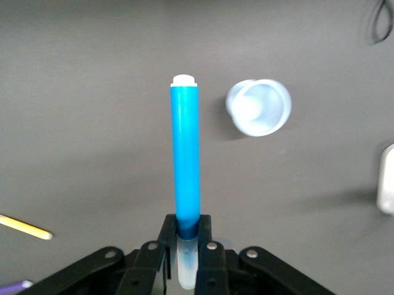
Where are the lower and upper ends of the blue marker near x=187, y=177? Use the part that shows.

x=190, y=289 and x=184, y=75

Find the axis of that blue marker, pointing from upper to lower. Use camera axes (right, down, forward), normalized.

x=0.01, y=0.97, z=0.23

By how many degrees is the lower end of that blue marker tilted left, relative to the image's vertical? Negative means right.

-2

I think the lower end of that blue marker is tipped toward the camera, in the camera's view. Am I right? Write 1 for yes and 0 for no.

0

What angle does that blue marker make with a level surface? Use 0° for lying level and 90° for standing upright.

3 deg

